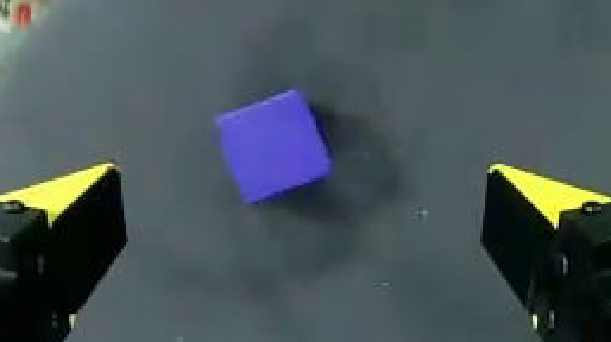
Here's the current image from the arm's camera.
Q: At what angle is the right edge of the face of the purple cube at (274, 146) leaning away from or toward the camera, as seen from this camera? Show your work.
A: Normal (right, down, forward): (0.01, 0.01, -1.00)
Result: toward the camera by 3 degrees
